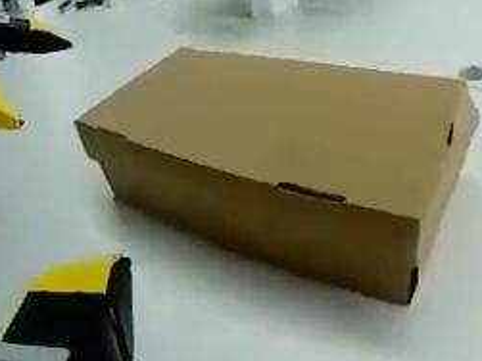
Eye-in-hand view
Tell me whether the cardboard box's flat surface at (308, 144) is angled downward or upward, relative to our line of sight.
Up.
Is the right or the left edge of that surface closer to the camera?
Right.
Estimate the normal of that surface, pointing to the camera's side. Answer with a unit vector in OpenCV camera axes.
[-0.21, -0.75, -0.63]
